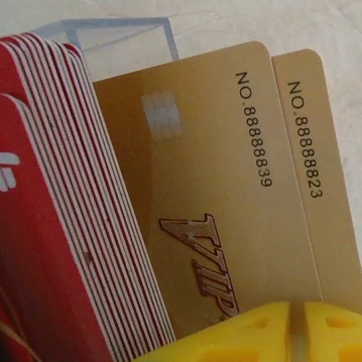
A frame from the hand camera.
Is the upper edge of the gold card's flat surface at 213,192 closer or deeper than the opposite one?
Closer.

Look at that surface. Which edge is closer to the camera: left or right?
Right.

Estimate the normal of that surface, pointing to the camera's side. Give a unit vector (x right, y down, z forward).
(-0.57, 0.29, -0.77)

